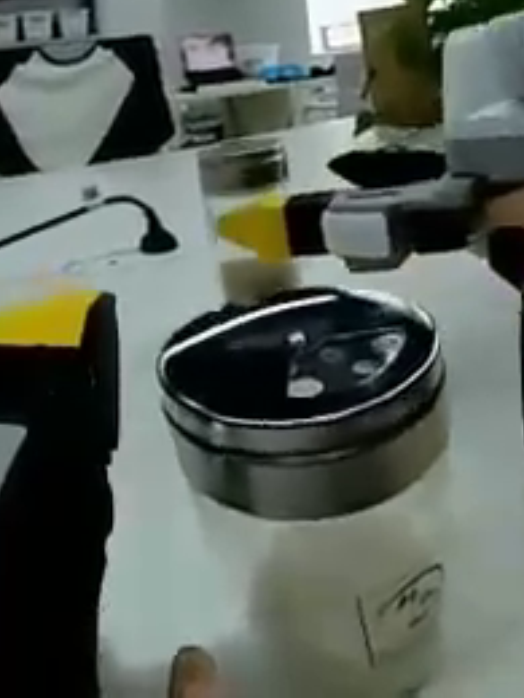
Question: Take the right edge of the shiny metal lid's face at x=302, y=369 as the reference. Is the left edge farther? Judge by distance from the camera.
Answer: Yes

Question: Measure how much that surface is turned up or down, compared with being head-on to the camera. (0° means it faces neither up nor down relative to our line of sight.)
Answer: Up by 56°

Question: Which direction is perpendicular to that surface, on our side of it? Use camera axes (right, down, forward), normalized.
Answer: x=-0.13, y=-0.85, z=-0.51

